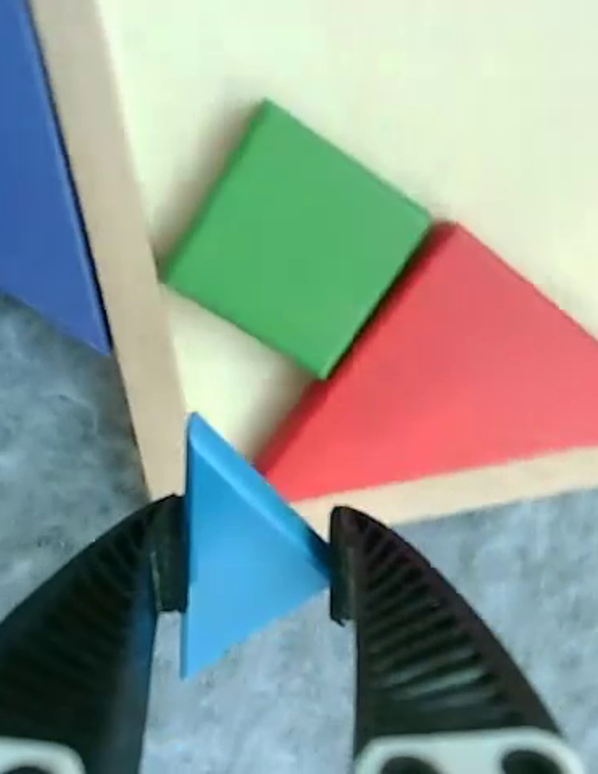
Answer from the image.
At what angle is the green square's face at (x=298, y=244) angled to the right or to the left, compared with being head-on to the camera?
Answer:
Right by 11°.
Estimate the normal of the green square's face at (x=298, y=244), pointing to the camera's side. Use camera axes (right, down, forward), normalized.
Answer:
x=0.19, y=0.31, z=-0.93
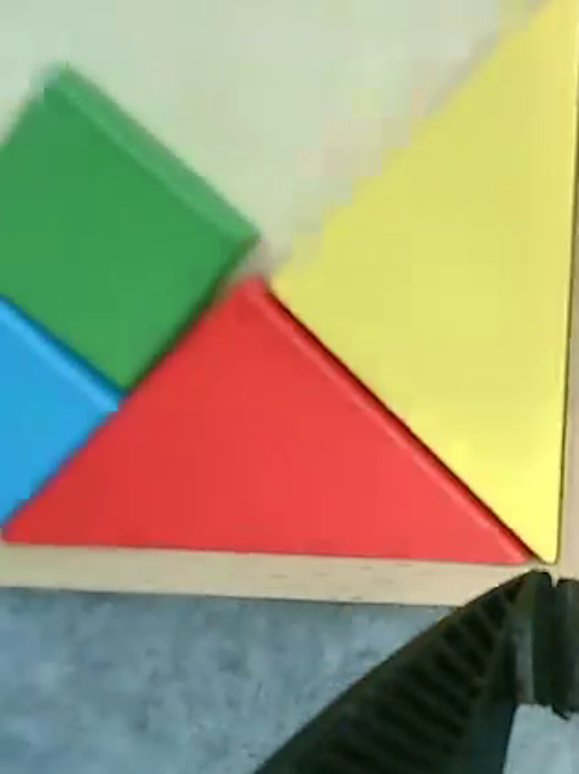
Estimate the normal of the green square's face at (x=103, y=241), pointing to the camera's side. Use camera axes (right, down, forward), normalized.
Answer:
x=-0.36, y=0.26, z=-0.90
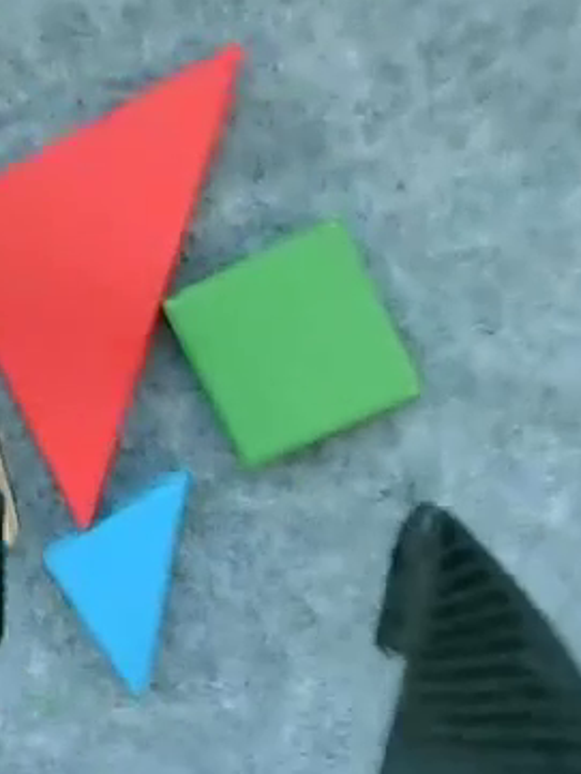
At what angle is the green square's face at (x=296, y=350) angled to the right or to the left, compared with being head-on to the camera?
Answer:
Right by 2°.
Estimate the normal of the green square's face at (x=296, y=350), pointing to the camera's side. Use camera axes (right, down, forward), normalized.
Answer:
x=0.02, y=0.15, z=-0.99
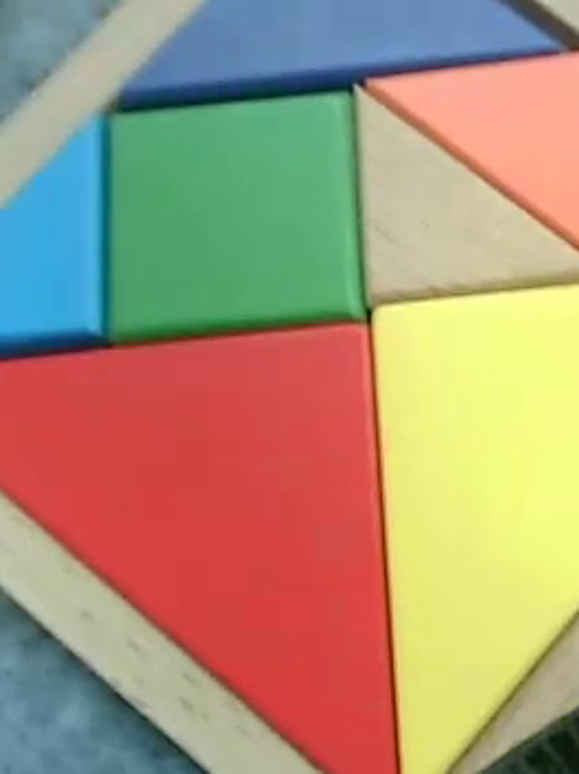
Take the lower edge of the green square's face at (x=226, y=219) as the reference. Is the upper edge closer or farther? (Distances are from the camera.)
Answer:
Farther.
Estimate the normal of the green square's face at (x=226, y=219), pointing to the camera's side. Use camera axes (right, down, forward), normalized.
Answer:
x=-0.39, y=-0.30, z=-0.87
